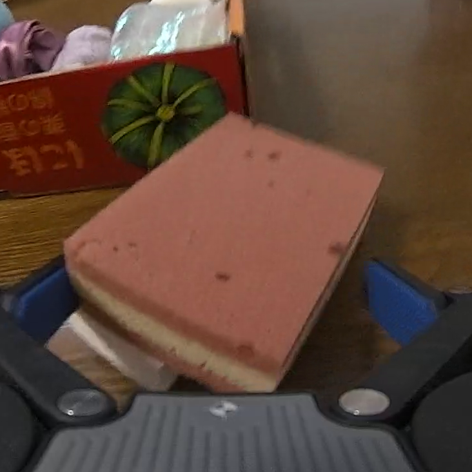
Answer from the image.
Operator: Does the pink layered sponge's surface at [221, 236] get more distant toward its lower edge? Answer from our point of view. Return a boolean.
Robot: false
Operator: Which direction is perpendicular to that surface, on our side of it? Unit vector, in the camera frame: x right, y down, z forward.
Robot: x=0.05, y=-0.74, z=-0.67
